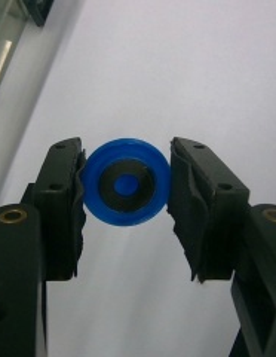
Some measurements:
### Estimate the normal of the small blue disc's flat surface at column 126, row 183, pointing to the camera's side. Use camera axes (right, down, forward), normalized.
x=0.14, y=0.17, z=-0.97

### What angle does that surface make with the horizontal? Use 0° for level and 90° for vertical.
14°

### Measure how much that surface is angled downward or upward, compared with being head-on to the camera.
11° downward

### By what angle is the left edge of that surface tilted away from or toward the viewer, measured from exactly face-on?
6° toward the viewer

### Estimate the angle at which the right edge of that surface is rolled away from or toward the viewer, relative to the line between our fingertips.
3° away from the viewer

